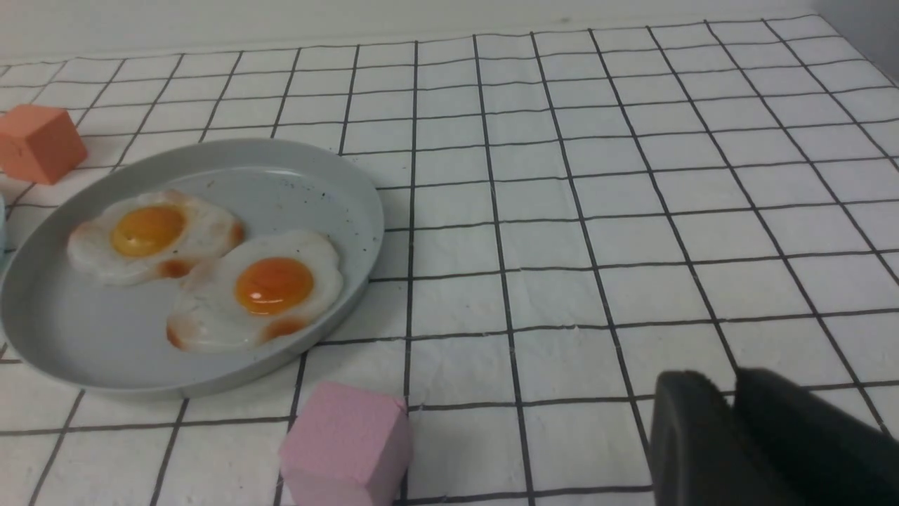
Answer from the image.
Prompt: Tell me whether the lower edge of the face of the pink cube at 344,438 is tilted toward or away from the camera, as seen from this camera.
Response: toward the camera

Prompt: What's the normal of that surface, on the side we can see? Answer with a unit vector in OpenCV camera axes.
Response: (-0.07, -0.70, -0.71)

